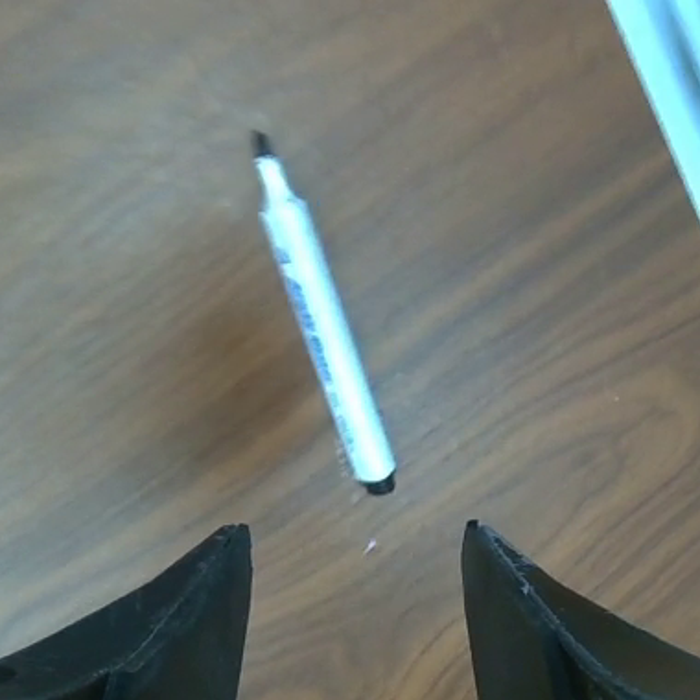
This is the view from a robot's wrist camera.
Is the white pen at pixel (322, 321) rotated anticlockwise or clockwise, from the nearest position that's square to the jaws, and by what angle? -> anticlockwise by 22 degrees
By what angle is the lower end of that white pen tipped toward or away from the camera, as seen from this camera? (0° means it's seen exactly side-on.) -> away from the camera by 6 degrees
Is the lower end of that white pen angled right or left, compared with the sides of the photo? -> right
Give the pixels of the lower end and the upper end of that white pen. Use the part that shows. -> (382, 495) and (257, 132)
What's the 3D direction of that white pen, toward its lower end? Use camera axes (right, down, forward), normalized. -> x=0.32, y=0.94, z=0.15
